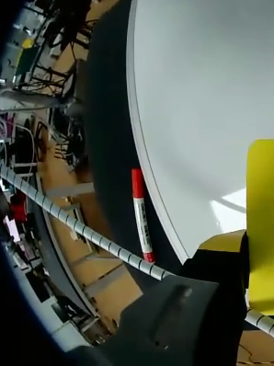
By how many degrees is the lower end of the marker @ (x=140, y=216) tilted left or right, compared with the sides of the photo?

8° right

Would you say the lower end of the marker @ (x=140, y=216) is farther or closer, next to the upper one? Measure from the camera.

Farther

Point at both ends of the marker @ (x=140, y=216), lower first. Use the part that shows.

(x=150, y=262) and (x=136, y=169)

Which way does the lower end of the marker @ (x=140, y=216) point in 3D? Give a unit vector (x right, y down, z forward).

x=0.03, y=0.99, z=0.16

